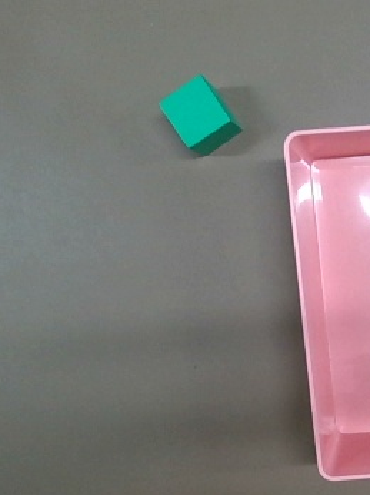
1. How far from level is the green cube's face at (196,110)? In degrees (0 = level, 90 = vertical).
2 deg
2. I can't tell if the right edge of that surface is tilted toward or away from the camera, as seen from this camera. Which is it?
toward the camera
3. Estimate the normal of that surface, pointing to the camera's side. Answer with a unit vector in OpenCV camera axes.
[-0.32, 0.08, -0.94]
